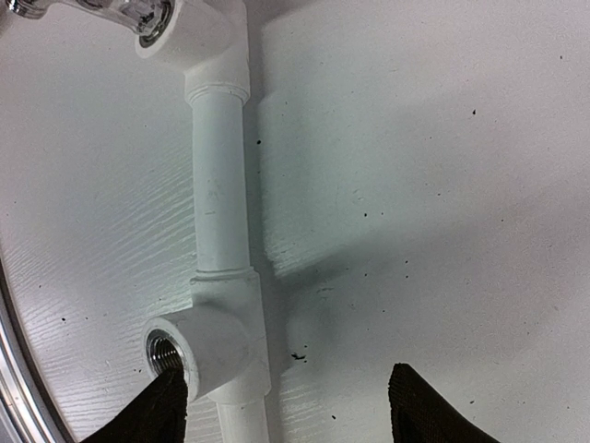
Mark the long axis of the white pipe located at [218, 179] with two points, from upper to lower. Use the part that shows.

[216, 88] and [225, 271]

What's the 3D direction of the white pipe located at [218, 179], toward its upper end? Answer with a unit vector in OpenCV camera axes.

x=-0.08, y=-1.00, z=0.05

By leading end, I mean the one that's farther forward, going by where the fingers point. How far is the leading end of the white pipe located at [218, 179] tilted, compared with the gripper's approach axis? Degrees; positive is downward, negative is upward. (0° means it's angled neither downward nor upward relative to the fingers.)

-60

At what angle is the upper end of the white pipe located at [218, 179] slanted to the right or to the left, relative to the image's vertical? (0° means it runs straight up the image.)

3 degrees to the left

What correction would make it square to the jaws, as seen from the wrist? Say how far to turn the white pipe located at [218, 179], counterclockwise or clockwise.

turn it 5 degrees clockwise

